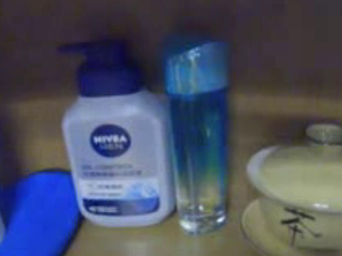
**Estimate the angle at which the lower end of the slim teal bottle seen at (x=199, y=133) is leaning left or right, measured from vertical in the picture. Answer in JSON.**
{"direction": "right", "degrees": 4}

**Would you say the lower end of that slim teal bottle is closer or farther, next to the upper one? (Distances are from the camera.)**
farther

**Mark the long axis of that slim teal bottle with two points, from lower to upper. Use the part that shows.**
(x=205, y=232) and (x=193, y=35)

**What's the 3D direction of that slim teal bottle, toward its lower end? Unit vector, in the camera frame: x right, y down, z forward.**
x=0.08, y=0.91, z=0.40

